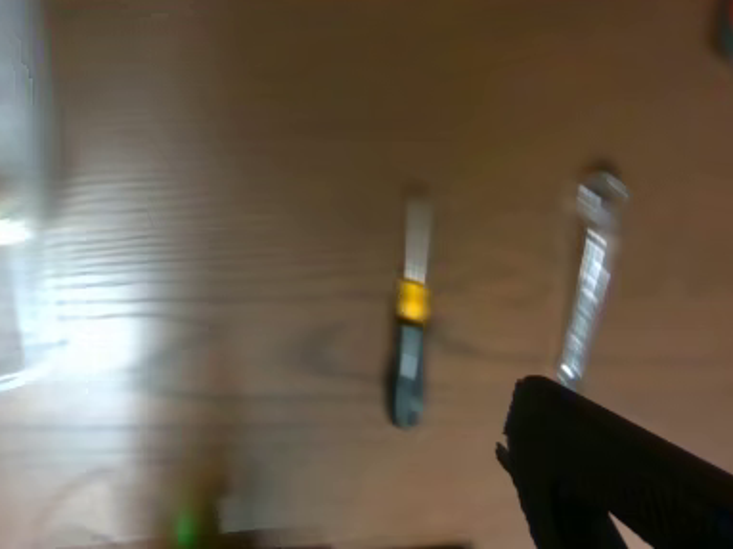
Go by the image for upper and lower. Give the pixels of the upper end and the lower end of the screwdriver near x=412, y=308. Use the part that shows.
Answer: x=420, y=193 and x=404, y=428
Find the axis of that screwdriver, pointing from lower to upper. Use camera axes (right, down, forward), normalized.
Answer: (0.06, -0.95, -0.30)
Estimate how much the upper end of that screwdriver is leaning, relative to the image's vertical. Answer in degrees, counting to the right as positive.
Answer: 4
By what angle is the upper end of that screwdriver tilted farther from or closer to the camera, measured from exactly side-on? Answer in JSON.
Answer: {"direction": "closer", "degrees": 21}
